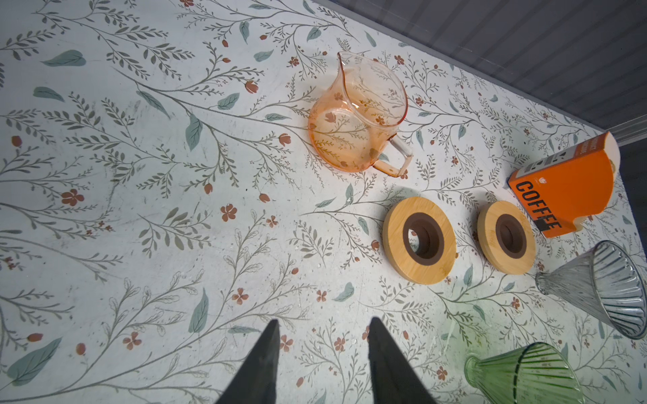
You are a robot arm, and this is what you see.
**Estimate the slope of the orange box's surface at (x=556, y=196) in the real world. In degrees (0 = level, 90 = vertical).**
87 deg

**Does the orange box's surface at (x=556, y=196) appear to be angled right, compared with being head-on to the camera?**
no

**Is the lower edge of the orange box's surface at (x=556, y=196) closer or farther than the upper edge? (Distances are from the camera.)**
farther

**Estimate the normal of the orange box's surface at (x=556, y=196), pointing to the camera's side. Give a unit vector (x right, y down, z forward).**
[-0.74, 0.50, -0.45]

